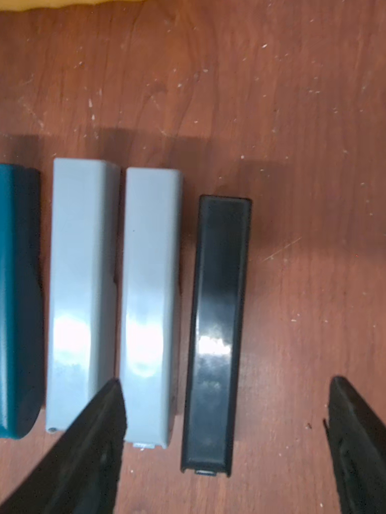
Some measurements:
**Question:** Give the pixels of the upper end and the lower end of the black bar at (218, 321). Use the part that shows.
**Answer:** (226, 196) and (208, 475)

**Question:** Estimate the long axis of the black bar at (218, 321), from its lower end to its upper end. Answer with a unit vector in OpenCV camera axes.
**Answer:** (0.05, -0.98, -0.19)

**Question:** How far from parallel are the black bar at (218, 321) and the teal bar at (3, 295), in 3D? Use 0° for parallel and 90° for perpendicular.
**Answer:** 6°

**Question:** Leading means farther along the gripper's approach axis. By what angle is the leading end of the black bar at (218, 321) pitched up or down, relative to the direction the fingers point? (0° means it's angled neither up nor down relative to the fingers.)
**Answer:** Up by 66°

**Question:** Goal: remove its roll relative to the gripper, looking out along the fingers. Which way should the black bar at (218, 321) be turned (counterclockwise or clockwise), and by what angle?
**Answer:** Turn it counterclockwise by 4°

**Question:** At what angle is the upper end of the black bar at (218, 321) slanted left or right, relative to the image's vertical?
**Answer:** Right by 4°

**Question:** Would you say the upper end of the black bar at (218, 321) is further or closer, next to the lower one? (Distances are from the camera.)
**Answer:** Closer

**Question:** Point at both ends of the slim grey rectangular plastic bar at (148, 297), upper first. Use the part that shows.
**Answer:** (152, 168) and (144, 450)

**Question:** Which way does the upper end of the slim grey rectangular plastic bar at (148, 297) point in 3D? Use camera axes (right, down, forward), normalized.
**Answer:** (0.03, -0.98, -0.18)

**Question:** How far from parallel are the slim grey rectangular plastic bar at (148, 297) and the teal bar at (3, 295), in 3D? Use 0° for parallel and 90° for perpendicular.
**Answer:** 4°

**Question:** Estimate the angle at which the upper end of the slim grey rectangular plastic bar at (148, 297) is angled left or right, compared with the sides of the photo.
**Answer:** Right by 2°

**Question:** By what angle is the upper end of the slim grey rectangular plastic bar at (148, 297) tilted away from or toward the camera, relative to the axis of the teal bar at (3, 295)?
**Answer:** Toward by 3°

